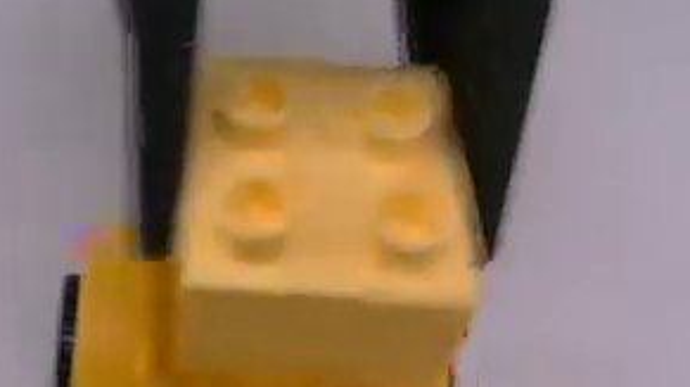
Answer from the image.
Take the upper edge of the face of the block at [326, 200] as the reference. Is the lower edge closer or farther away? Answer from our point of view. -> closer
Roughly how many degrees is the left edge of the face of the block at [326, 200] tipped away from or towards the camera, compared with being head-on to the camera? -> towards the camera by 11°
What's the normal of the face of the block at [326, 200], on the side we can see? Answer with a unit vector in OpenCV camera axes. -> x=0.17, y=-0.59, z=-0.79
